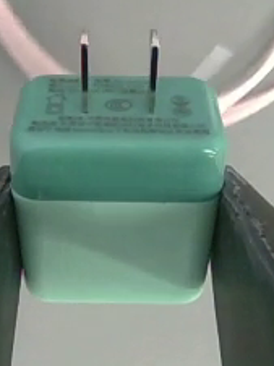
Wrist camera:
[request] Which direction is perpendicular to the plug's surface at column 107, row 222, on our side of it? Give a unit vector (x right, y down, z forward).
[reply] x=0.01, y=0.66, z=-0.75
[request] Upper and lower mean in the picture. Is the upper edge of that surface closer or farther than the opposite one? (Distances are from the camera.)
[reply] Closer
